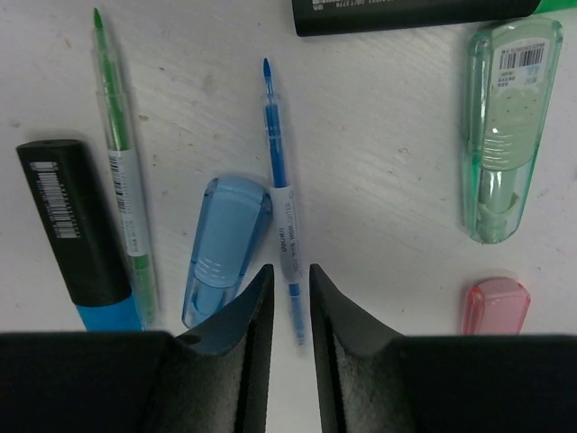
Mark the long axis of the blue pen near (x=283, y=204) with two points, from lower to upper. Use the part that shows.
(x=301, y=344) and (x=264, y=59)
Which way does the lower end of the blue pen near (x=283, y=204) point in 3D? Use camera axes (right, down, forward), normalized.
(0.11, 0.88, 0.46)
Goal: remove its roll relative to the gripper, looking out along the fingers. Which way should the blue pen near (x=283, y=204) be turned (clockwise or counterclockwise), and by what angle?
Turn it 6 degrees CW
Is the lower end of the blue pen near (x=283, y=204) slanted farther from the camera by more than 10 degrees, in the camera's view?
Yes
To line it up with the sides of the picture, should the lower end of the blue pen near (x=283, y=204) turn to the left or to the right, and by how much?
Turn it 7 degrees left
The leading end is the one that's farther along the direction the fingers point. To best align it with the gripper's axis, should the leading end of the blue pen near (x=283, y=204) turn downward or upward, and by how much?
Turn it 68 degrees down
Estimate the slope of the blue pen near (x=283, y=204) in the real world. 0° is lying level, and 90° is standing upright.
1 degree
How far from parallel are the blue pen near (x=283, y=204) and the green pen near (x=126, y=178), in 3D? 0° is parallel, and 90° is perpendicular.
9 degrees
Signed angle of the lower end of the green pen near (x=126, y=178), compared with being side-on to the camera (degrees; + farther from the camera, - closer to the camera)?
23
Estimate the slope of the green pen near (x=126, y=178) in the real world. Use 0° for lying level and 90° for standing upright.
2 degrees
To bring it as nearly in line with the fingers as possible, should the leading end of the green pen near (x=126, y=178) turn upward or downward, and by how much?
Turn it 67 degrees down
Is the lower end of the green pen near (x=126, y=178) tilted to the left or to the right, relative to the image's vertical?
Right
